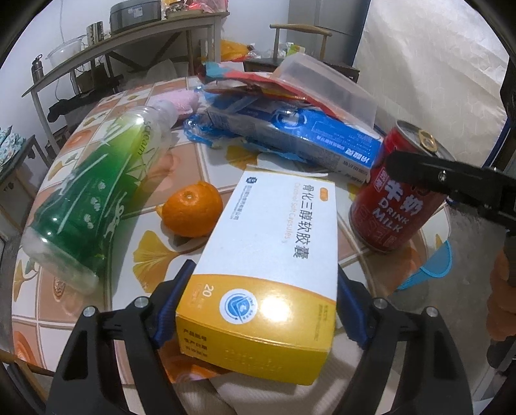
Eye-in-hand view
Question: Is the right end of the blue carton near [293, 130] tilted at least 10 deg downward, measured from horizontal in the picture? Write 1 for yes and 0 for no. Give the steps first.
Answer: Ends: right [375, 165]; left [208, 106]
Result: 1

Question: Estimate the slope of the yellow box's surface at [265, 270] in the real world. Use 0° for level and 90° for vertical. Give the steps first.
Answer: Normal (right, down, forward): (-0.02, -0.75, -0.66)
Up: (0.06, -0.64, -0.77)
Result: 10 deg

